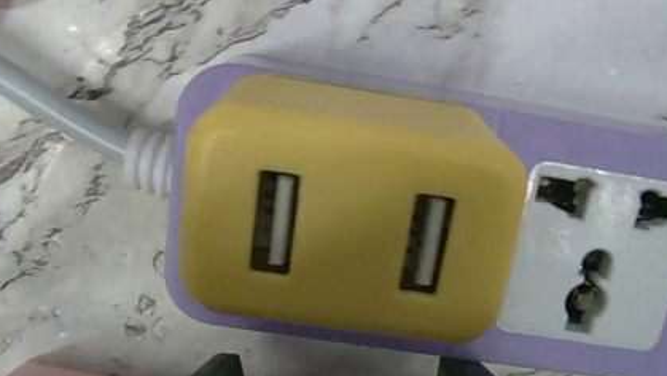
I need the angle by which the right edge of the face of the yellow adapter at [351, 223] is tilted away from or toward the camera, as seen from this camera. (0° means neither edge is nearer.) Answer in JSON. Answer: {"direction": "away", "degrees": 3}
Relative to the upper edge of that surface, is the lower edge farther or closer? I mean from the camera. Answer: Farther
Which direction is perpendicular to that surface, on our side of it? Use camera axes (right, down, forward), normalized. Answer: [0.02, 0.22, -0.98]
